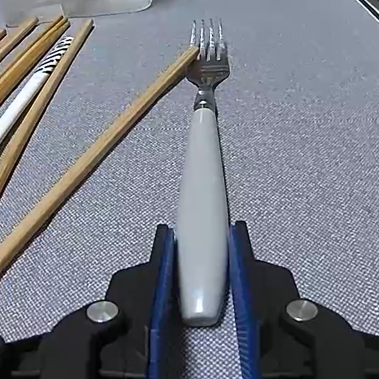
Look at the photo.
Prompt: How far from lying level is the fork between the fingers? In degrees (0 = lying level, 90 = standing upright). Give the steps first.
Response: Ends: lower (199,326); upper (208,20)
Axis, upper to lower (right, down, forward): (-0.05, 0.68, -0.73)
Up: (-0.08, -0.69, -0.72)
Result: 4 deg

